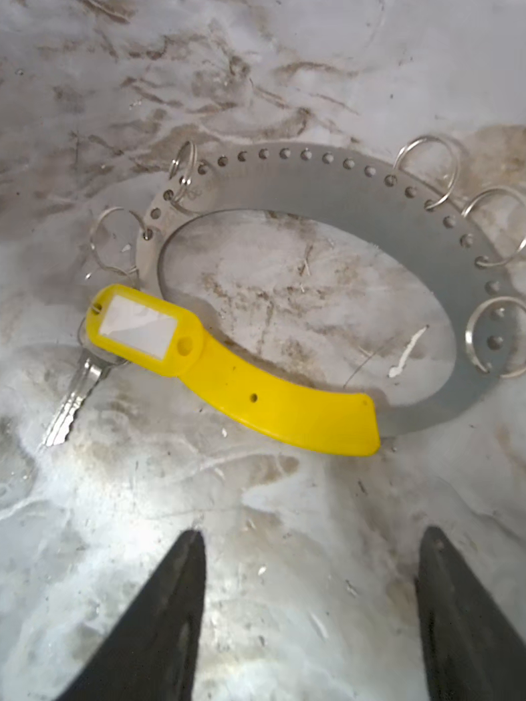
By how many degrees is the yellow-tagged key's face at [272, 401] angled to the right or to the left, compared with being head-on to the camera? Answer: to the left by 15 degrees
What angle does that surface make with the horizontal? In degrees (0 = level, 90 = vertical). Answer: 4 degrees
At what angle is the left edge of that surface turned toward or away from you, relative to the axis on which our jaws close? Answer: away from me by 10 degrees
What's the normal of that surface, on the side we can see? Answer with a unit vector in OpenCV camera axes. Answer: (-0.27, -0.20, -0.94)
